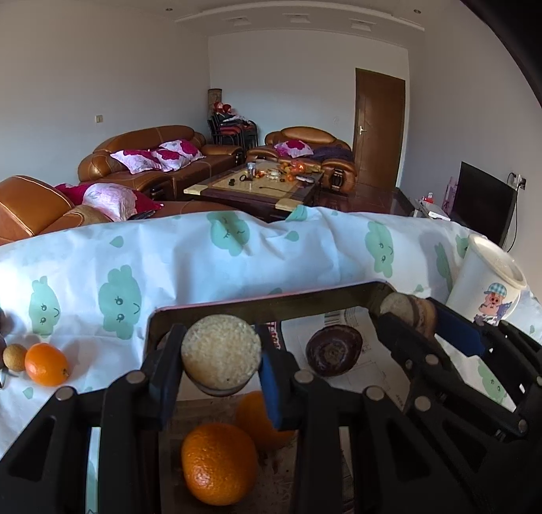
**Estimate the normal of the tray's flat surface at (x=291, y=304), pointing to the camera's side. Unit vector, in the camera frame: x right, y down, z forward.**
[0.29, 0.63, -0.72]

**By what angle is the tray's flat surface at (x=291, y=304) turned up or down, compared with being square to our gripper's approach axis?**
27 degrees down

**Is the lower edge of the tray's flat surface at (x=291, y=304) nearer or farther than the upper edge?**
Farther

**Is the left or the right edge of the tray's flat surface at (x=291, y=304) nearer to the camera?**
Left

